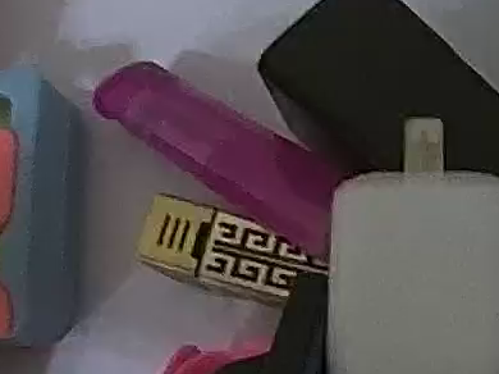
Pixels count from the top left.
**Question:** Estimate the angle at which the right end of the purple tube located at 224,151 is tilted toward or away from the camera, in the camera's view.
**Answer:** 29° toward.

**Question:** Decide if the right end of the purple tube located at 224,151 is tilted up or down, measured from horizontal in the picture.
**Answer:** Down.

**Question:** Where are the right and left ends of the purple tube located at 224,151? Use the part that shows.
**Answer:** 343,228 and 107,70

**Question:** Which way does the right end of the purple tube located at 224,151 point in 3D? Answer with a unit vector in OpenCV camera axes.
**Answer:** [0.75, 0.50, -0.42]

